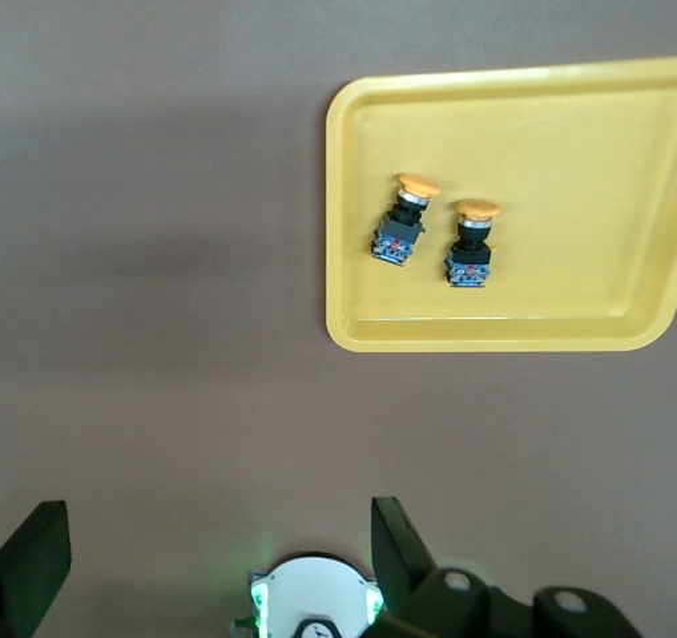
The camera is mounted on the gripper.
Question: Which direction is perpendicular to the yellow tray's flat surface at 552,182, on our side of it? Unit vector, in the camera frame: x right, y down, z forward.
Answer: x=0.05, y=0.44, z=-0.90

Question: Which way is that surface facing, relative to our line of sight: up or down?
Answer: down

